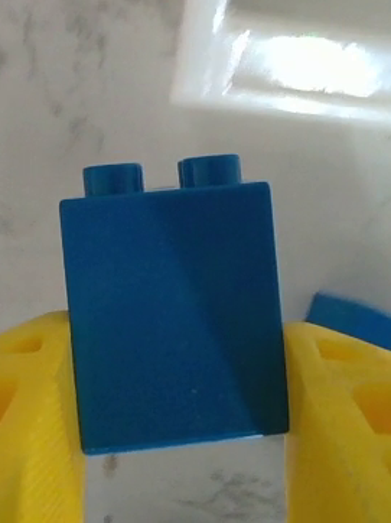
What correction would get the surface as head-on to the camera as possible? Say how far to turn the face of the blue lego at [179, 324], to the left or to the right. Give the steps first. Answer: Normal (right, down, forward): x=0.04, y=0.04, z=-1.00
Result: Turn it 1 degree left.
